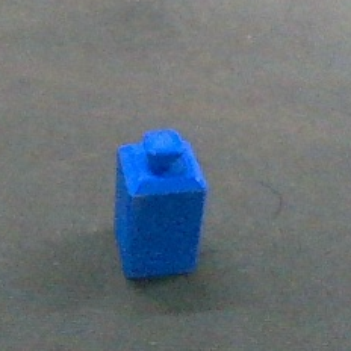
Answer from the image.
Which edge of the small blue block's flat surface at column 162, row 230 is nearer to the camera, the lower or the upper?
upper
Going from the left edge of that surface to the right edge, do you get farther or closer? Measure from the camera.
farther
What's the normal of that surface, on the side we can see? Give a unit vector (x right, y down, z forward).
(0.25, 0.62, -0.74)
